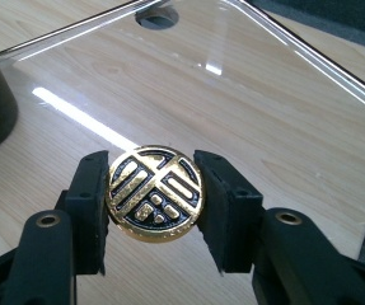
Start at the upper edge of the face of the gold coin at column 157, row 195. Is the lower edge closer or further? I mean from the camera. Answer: Closer.
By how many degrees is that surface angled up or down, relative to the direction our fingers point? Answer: 45 deg up.
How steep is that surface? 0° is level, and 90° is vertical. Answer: 6 deg.
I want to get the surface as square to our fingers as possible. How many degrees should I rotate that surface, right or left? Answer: Turn it 8 deg right.
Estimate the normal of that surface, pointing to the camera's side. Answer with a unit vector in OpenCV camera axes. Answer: [0.09, -0.45, -0.89]
